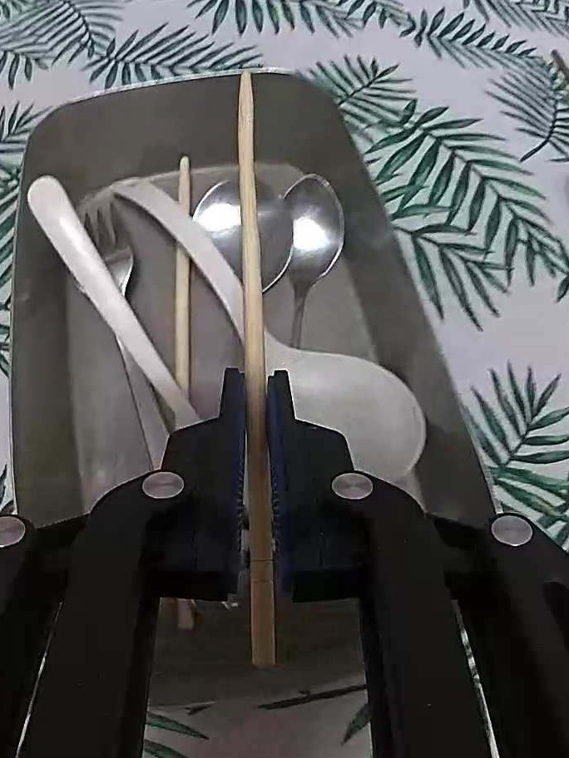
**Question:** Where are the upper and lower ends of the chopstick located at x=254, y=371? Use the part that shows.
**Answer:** x=243, y=71 and x=266, y=667

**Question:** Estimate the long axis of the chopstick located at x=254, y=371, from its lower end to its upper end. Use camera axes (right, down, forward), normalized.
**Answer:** x=-0.06, y=-0.96, z=0.26

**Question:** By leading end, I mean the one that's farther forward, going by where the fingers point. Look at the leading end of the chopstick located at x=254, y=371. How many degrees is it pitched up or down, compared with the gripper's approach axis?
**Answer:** 46 degrees up

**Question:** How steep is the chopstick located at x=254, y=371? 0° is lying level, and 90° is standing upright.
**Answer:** 4 degrees

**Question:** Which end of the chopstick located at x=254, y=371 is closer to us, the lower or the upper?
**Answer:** lower

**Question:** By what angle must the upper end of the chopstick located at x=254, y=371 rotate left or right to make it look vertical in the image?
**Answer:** turn it 2 degrees right

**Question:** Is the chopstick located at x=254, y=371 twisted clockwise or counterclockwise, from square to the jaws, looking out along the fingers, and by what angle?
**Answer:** 3 degrees counterclockwise

